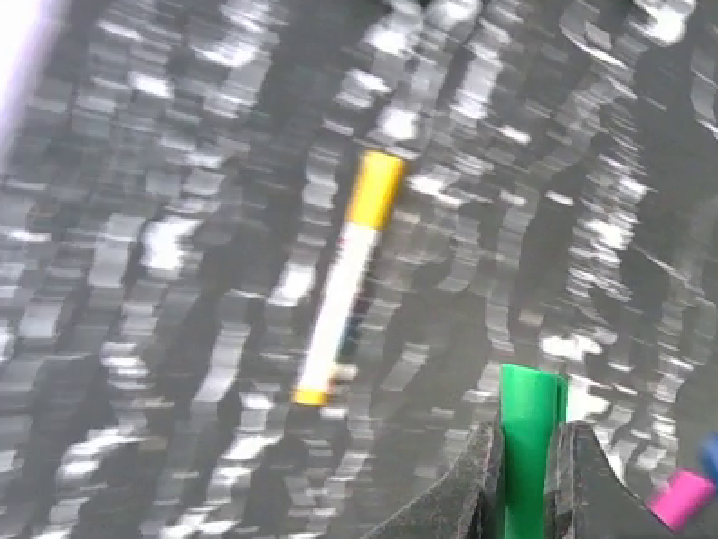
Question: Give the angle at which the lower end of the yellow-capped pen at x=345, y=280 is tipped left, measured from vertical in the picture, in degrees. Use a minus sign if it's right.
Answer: 18

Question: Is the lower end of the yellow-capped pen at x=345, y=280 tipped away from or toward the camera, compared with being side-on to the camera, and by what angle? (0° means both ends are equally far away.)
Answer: 7° toward.

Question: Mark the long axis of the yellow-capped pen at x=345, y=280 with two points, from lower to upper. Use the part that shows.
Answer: x=304, y=405 and x=387, y=154

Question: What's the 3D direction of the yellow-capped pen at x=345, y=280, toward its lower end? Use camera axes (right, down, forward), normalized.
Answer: (-0.31, 0.94, -0.14)

